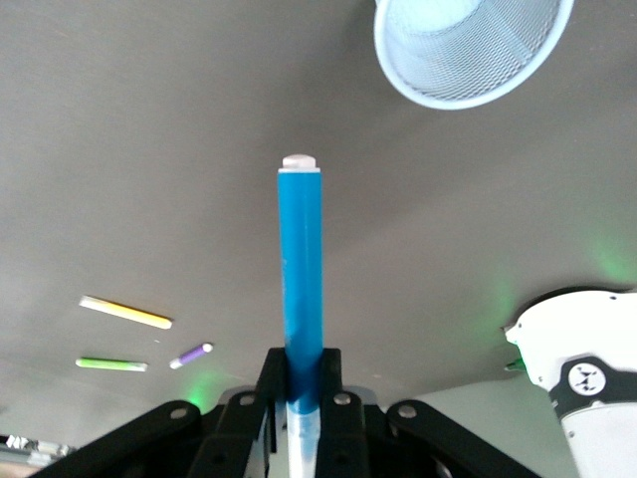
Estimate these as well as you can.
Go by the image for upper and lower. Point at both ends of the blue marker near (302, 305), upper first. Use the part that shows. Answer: (301, 154) and (304, 476)
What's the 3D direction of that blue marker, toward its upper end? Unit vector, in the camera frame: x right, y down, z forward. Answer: (0.00, -0.97, -0.24)
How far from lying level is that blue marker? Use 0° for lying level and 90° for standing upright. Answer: 36°
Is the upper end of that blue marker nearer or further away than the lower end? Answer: nearer
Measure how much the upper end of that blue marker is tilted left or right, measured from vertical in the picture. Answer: 1° left
